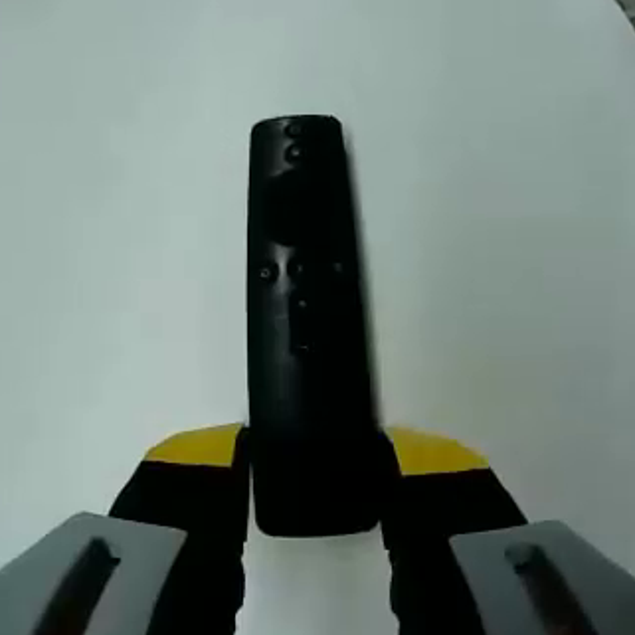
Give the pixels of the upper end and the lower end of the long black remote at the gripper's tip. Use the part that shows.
x=297, y=116 and x=320, y=535
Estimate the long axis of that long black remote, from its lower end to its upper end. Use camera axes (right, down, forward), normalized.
[-0.06, -0.97, 0.24]
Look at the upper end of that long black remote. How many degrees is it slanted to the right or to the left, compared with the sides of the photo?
3° to the left.
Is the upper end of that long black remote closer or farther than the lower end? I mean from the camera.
Farther.
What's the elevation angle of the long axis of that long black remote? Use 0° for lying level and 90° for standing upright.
1°.
